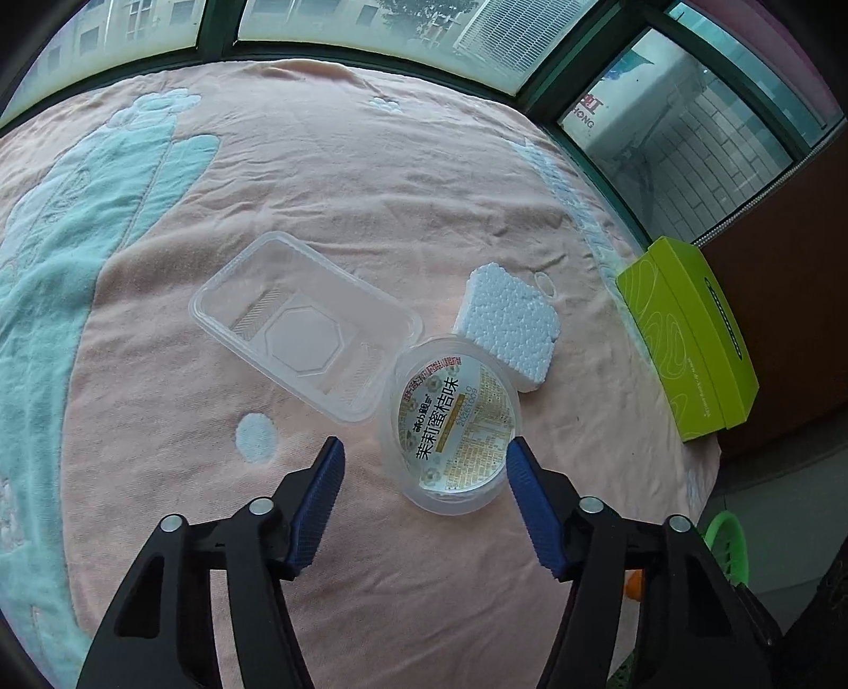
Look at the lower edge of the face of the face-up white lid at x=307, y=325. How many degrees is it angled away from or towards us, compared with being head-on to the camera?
29° towards
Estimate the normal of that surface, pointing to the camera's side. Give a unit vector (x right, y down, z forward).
x=0.42, y=-0.43, z=-0.80
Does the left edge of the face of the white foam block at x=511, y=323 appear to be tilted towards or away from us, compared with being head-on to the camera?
towards
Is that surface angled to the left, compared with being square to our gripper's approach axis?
no
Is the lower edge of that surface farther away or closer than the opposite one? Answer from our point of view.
closer
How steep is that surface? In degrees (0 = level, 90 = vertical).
4°
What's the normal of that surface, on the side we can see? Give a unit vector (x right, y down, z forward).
x=0.37, y=-0.39, z=-0.84
